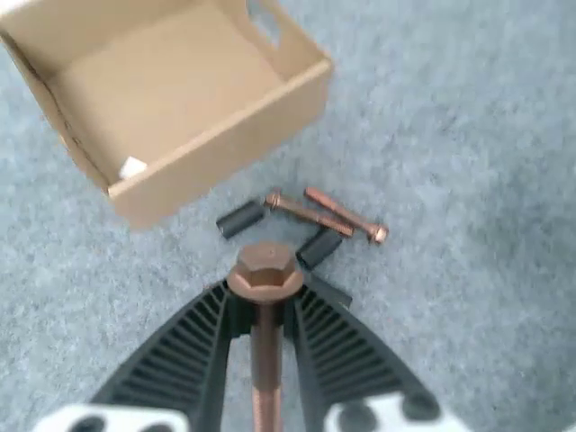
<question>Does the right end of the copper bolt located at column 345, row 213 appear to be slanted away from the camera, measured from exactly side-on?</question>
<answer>no</answer>
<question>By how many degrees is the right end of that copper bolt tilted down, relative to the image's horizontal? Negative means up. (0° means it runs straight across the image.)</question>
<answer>32</answer>
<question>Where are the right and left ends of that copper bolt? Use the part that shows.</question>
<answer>column 385, row 238 and column 306, row 188</answer>
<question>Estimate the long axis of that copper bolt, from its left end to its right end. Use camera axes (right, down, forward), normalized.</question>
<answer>[0.80, 0.53, -0.27]</answer>
